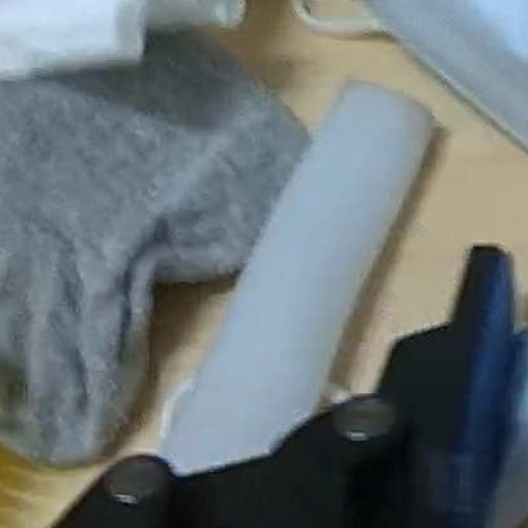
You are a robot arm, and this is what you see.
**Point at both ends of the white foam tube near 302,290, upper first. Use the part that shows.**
401,92 and 213,490

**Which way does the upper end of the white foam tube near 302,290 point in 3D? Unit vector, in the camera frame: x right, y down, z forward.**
[0.45, -0.83, 0.32]

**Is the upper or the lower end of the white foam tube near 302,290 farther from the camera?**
upper

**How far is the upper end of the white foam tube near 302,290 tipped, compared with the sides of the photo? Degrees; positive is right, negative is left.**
25

